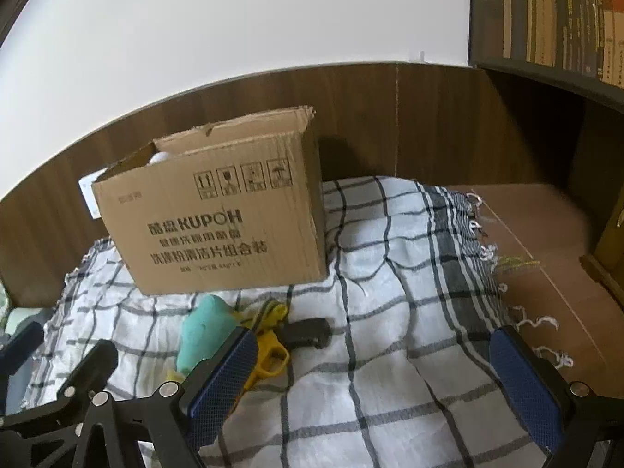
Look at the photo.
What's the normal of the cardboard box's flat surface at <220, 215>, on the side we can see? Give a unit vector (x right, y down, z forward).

[-0.03, 0.56, -0.83]

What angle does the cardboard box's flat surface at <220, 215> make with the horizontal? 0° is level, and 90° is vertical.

87°.

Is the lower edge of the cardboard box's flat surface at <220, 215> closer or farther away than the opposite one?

Farther away.

